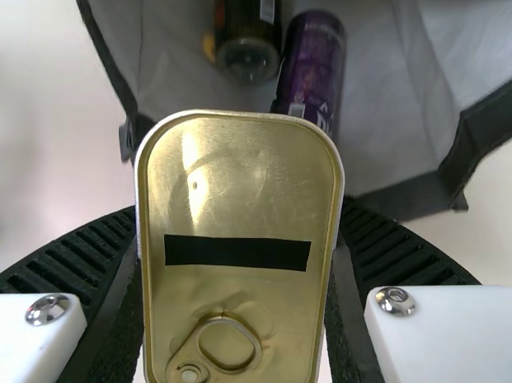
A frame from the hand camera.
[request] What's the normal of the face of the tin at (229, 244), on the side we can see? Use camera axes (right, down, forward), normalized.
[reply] x=0.01, y=0.17, z=-0.98
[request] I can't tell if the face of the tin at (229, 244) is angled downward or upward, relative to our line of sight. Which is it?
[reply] Downward.
